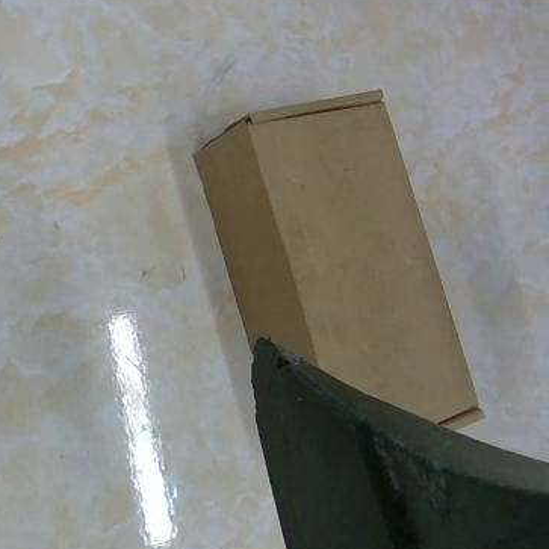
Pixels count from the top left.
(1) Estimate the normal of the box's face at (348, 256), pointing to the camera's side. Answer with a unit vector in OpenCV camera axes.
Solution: [0.57, -0.16, -0.80]
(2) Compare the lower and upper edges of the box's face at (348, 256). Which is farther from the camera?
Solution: the upper edge
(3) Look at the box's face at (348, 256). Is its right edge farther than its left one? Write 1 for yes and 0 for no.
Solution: 1
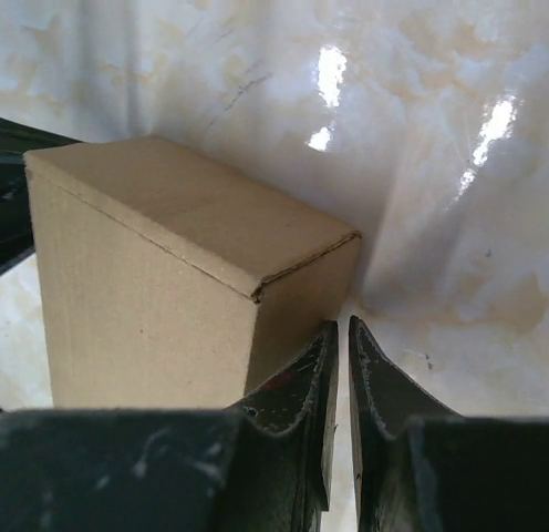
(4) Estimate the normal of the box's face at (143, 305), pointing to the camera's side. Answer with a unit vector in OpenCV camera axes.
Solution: [-0.61, 0.32, -0.73]
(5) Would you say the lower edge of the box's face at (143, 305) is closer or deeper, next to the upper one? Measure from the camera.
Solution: deeper
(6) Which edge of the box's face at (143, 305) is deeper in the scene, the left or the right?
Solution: the left edge
